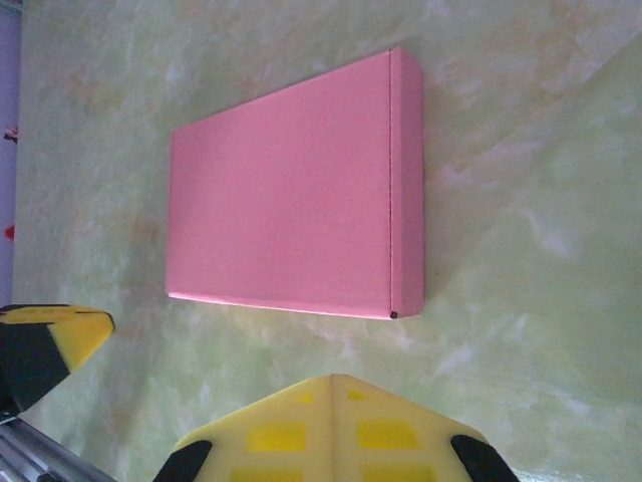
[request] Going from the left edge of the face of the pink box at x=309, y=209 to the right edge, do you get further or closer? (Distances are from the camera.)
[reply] closer
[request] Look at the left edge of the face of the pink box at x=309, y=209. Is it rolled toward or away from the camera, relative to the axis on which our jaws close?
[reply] away
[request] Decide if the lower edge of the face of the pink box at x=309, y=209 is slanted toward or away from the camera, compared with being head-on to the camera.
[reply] toward
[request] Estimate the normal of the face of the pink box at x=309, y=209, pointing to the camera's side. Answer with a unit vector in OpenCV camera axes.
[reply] [-0.61, -0.08, -0.79]
